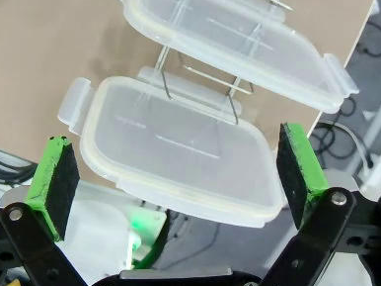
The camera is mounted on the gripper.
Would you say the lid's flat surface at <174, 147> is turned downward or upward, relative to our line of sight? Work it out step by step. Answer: Normal (right, down, forward): (0.41, -0.72, -0.56)
Result: Upward.
